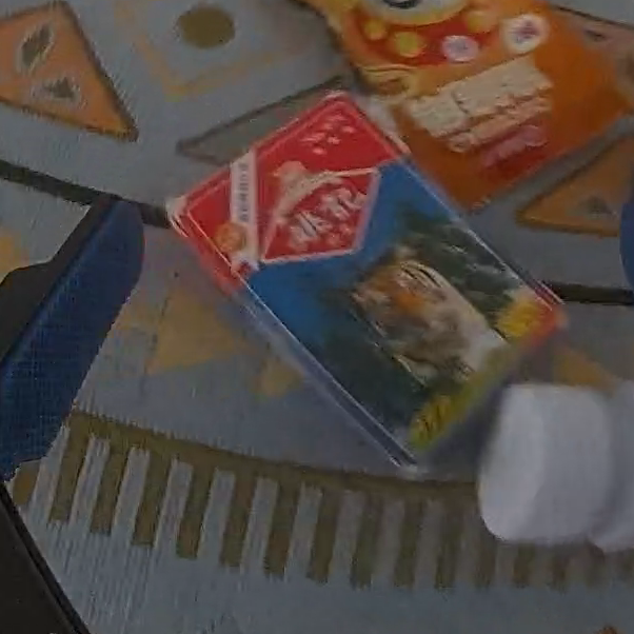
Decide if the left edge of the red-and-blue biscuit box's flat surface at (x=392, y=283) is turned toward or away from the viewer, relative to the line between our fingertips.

toward

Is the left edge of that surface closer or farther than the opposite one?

closer

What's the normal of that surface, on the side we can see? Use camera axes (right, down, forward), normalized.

(0.09, -0.15, -0.98)

